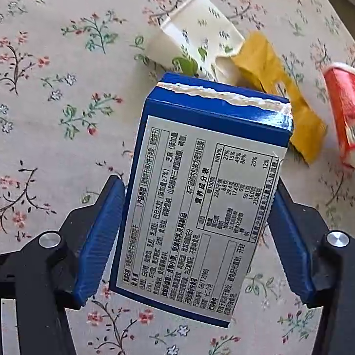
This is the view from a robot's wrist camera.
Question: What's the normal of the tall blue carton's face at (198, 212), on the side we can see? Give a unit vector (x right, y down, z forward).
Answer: [-0.25, 0.16, -0.96]

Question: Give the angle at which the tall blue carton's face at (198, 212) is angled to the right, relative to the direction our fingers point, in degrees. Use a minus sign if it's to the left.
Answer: -12

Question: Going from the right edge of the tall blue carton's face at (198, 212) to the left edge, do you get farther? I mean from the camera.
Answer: yes

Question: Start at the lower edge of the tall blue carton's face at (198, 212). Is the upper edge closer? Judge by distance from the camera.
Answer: yes

